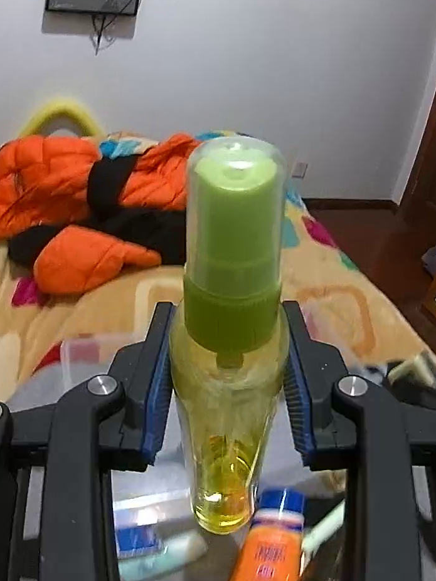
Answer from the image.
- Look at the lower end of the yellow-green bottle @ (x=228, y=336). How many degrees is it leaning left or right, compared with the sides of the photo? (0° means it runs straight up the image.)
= left by 3 degrees
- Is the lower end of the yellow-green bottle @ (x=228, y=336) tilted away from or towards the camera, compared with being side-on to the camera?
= away
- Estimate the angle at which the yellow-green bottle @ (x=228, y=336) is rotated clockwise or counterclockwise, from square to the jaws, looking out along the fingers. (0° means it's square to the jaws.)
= clockwise by 2 degrees
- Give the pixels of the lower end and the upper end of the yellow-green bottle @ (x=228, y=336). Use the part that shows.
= (x=216, y=533) and (x=240, y=136)
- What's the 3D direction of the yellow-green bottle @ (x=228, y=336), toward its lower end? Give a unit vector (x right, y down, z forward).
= x=-0.03, y=0.82, z=0.57
